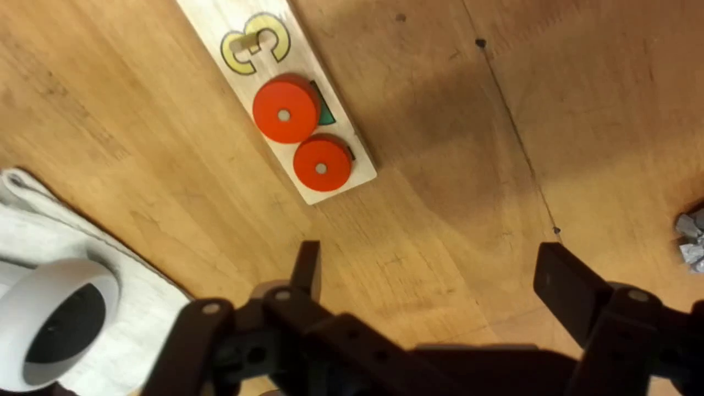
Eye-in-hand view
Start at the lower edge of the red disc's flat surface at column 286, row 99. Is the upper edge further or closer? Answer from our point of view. closer
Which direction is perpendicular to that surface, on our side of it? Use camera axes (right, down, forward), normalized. (-0.06, 0.51, -0.86)
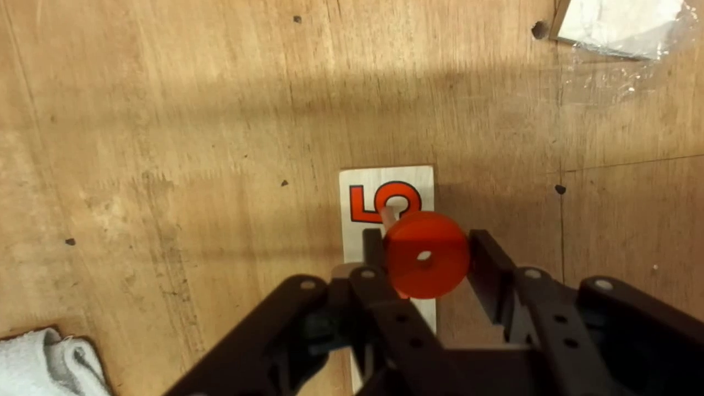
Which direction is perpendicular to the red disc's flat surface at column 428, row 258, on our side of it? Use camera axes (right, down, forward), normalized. (0.01, 0.15, -0.99)
